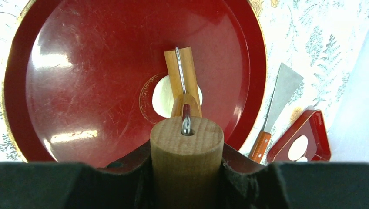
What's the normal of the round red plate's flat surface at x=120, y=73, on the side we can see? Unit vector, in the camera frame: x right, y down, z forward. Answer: (0.45, 0.32, -0.83)
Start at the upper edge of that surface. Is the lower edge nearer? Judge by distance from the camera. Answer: no
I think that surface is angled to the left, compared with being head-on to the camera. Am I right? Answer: no
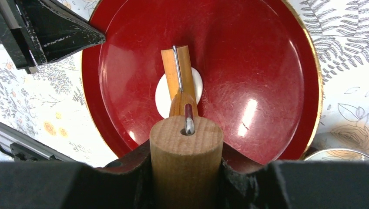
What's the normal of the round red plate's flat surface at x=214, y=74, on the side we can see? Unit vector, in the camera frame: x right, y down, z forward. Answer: (-0.37, 0.34, -0.86)
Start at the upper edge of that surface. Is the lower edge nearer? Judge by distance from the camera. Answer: no
